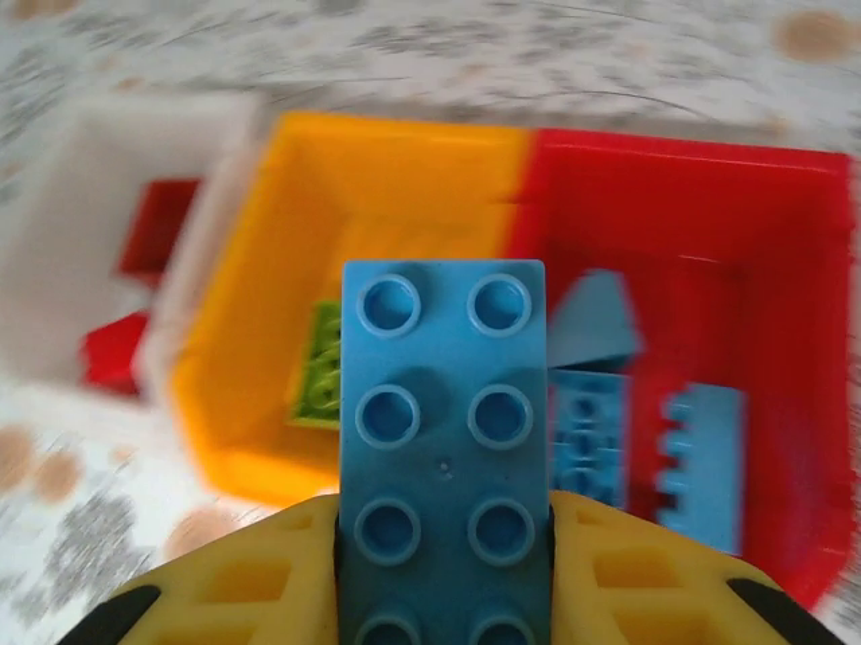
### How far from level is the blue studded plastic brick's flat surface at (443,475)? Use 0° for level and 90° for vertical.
17°.

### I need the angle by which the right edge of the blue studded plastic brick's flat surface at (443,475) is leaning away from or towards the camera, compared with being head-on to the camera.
Towards by 2°.

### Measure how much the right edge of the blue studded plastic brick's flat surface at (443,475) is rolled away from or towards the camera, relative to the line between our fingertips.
Towards by 3°.

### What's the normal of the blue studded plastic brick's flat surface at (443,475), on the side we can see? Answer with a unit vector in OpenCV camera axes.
[-0.06, -0.09, -0.99]

